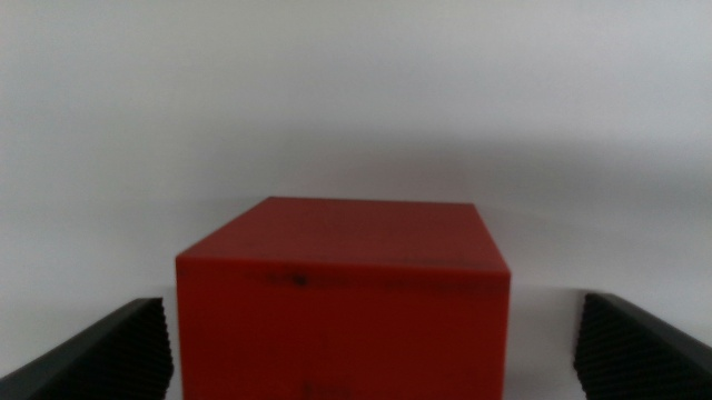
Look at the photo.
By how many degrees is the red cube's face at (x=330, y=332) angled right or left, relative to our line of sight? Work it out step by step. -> Normal (right, down, forward): [-0.04, 0.18, -0.98]
Result: 5 degrees left
